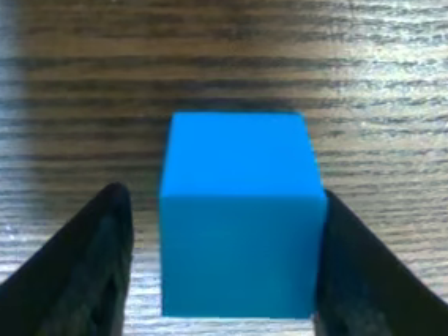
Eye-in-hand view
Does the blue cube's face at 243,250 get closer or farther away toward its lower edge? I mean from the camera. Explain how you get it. Normal (right, down, forward): x=-0.01, y=0.46, z=-0.89
Result: farther away
